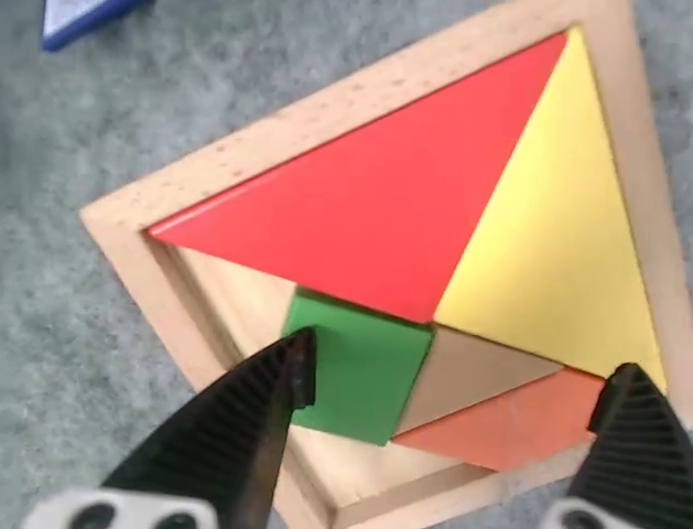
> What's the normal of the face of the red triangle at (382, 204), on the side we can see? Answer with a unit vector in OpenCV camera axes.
(0.05, 0.40, -0.91)
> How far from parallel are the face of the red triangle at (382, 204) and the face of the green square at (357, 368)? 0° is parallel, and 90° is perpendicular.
2°
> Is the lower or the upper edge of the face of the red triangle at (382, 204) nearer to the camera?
upper
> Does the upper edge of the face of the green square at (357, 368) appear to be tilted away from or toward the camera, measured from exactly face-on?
toward
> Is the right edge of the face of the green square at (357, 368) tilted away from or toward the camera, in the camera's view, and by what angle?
away by 2°
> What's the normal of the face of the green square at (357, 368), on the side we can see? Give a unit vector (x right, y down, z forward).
(0.01, 0.40, -0.92)
